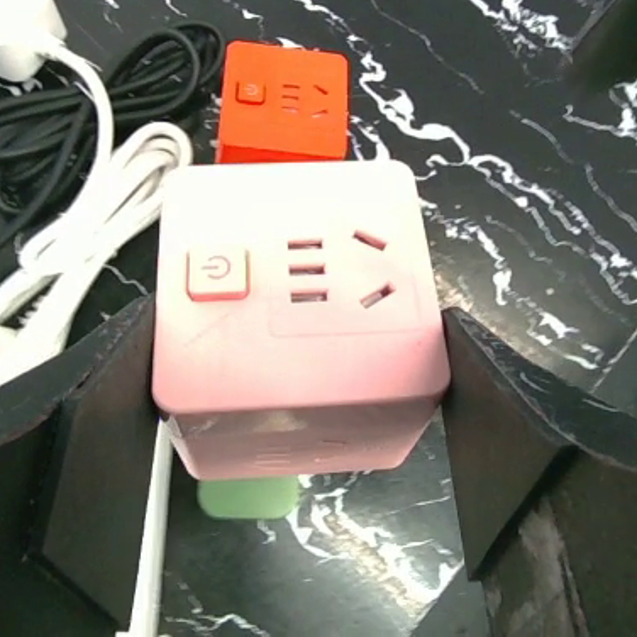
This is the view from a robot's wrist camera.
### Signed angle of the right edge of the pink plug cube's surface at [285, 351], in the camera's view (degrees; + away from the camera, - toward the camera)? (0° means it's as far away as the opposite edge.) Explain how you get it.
Normal (right, down, forward): (0.05, -0.41, -0.91)
Result: 0

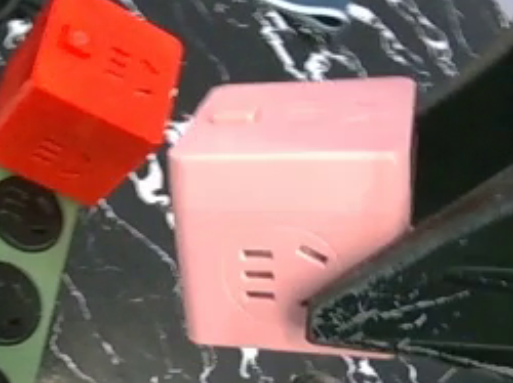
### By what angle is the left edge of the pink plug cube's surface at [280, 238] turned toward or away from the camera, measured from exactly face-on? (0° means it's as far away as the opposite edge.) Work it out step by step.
Normal (right, down, forward): (-0.16, 0.38, -0.91)
Result: Away by 9°.

